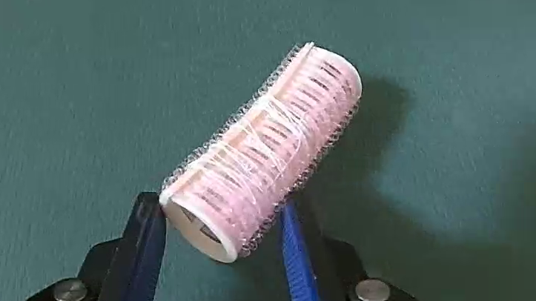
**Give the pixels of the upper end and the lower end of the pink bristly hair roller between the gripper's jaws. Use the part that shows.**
(342, 56) and (191, 243)

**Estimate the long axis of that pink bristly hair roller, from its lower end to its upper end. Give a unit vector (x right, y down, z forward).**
[0.52, -0.65, 0.55]

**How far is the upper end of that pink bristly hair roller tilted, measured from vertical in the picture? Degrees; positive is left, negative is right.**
-39

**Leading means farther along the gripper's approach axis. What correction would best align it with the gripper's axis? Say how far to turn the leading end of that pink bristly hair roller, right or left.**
Turn it left by 39 degrees

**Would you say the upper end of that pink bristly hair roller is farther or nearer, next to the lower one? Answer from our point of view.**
Farther

